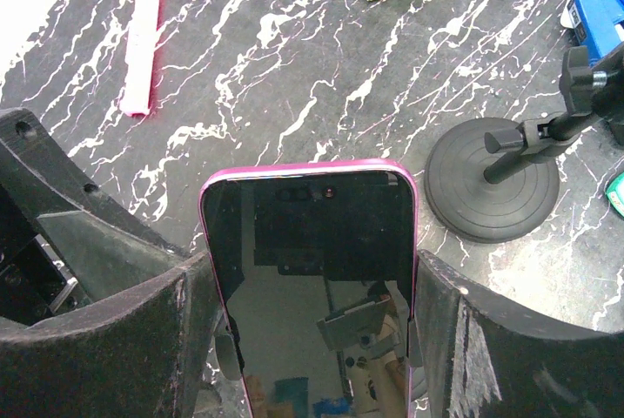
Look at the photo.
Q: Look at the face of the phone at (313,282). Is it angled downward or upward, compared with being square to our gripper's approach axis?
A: up
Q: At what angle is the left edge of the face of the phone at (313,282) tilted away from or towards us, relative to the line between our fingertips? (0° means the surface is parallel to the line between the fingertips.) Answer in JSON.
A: {"direction": "away", "degrees": 1}
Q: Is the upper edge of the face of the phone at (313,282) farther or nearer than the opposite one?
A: nearer
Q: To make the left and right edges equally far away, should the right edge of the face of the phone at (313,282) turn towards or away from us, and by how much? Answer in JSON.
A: {"turn": "away", "degrees": 4}
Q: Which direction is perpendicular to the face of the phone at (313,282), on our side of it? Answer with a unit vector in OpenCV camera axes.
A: x=-0.07, y=0.40, z=-0.91
